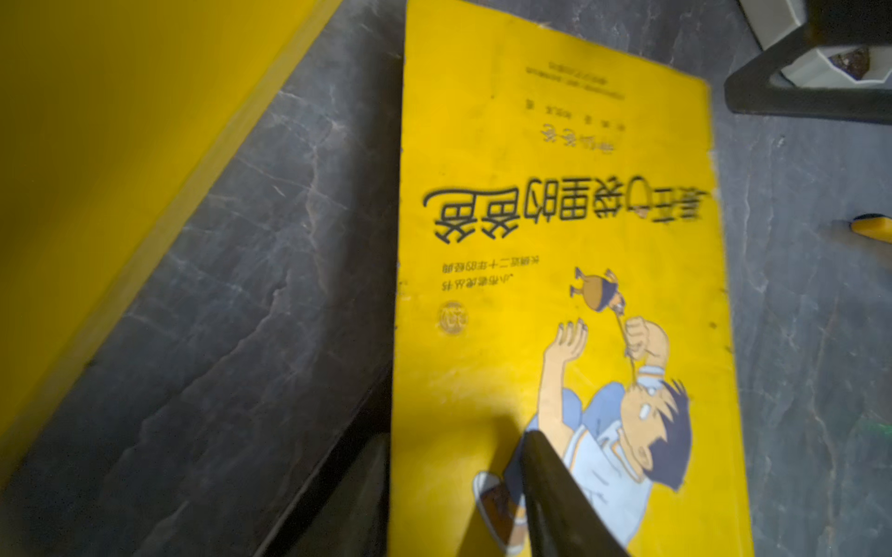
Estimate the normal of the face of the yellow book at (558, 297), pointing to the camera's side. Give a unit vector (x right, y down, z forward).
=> [0.30, -0.13, -0.95]
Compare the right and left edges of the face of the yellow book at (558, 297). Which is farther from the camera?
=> right
